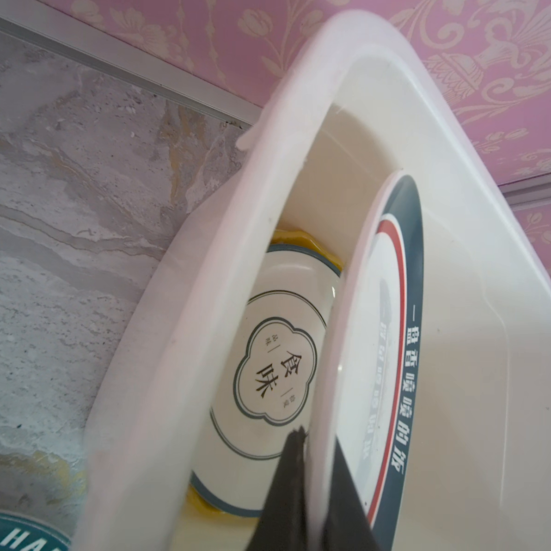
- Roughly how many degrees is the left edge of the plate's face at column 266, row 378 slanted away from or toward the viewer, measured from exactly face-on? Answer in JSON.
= {"direction": "toward", "degrees": 33}
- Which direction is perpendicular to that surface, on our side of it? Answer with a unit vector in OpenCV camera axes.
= [0.55, -0.07, -0.83]
